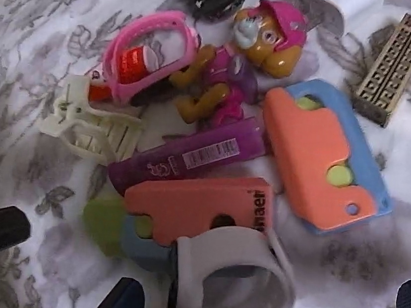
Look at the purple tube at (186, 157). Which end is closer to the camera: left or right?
Right.
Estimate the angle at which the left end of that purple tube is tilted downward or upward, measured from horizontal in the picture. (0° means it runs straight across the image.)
16° down.
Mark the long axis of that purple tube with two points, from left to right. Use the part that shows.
(109, 179) and (265, 136)
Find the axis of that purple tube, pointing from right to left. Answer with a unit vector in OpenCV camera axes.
[-0.95, 0.25, 0.17]
